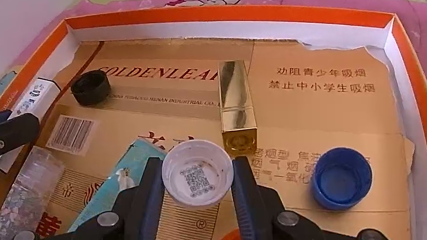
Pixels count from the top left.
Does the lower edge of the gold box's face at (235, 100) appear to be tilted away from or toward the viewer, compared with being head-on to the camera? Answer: Toward the viewer
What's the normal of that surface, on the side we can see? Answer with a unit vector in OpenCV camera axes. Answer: x=-0.19, y=-0.66, z=-0.73
